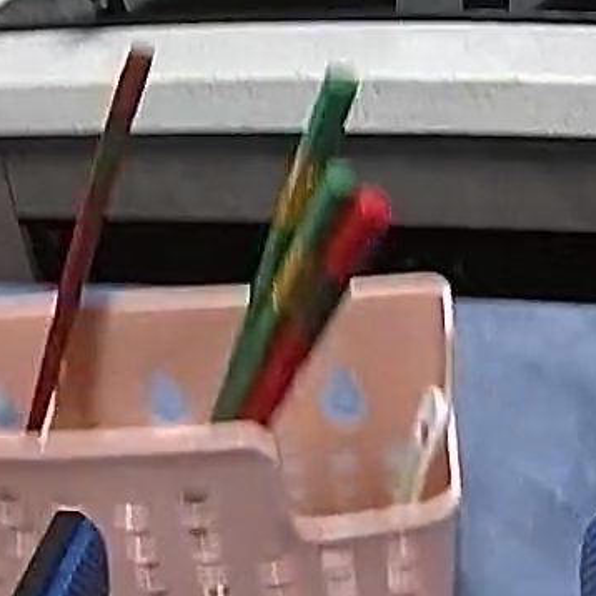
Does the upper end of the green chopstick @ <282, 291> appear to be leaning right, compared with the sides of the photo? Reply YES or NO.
YES
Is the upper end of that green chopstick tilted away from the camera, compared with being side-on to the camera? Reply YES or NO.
NO
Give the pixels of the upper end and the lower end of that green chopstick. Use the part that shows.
<349, 163> and <215, 420>
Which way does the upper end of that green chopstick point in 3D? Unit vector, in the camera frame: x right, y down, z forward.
x=0.36, y=-0.67, z=-0.65
